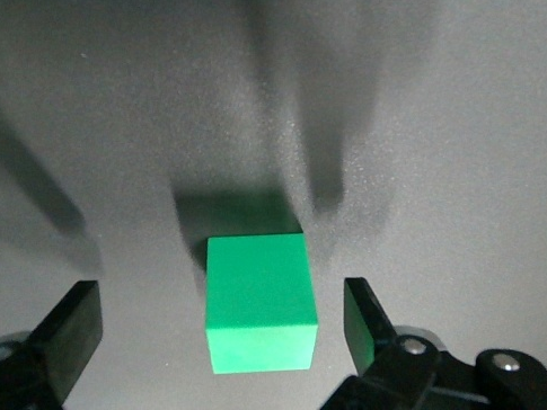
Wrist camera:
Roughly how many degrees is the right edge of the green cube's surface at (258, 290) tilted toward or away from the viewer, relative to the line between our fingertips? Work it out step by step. Normal (right, down, forward): x=0.02, y=-0.59, z=-0.81
Line between the fingertips: x=1.00, y=-0.02, z=0.04
Result: 0°.
